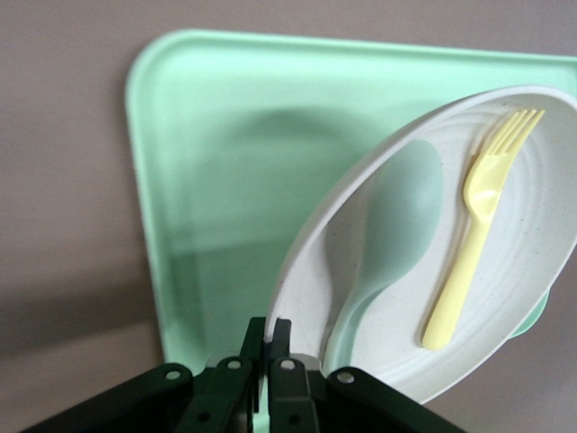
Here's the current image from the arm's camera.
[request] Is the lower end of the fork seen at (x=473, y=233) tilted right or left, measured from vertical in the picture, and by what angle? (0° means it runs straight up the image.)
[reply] Left by 18 degrees
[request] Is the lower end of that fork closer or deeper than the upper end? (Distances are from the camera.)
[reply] Deeper
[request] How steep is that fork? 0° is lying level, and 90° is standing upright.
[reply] 11 degrees
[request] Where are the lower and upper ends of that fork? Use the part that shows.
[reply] (x=435, y=352) and (x=513, y=106)
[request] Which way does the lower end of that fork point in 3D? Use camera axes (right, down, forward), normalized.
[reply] x=0.00, y=0.87, z=0.49
